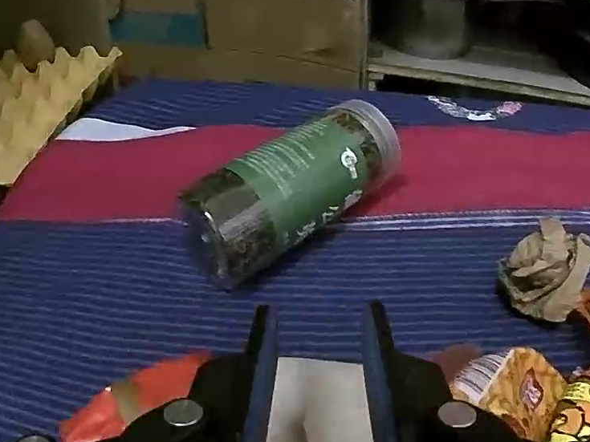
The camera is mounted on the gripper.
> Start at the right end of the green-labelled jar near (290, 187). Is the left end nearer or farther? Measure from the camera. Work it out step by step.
Ends: left (190, 254); right (390, 122)
Axis, right to left (right, down, forward): (-0.72, 0.51, -0.47)
Result: nearer
